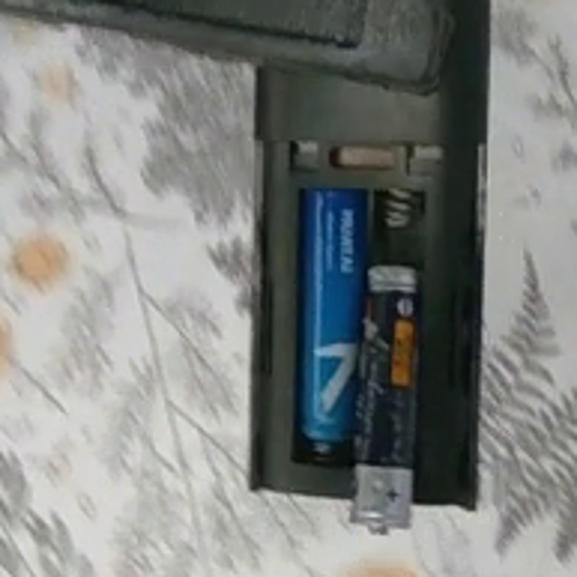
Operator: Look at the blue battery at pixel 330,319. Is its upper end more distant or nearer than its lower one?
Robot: nearer
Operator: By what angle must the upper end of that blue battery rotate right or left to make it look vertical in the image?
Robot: turn it 3° left
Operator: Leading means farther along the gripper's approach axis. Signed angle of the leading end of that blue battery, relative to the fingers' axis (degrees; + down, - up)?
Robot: -41
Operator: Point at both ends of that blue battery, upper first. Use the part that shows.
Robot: 337,189 and 323,453
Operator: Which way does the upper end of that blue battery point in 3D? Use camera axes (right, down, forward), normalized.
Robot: (0.05, -0.99, -0.12)
